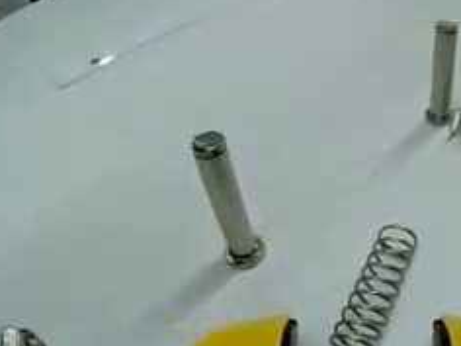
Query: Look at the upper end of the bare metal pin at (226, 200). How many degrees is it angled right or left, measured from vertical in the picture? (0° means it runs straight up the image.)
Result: left by 19°
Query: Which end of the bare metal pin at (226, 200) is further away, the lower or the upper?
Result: lower
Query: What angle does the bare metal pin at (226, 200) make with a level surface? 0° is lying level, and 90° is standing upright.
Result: 89°
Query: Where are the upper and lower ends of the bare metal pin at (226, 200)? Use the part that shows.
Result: (205, 132) and (250, 267)
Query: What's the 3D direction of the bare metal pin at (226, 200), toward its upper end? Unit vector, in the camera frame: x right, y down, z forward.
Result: [-0.22, -0.75, -0.62]
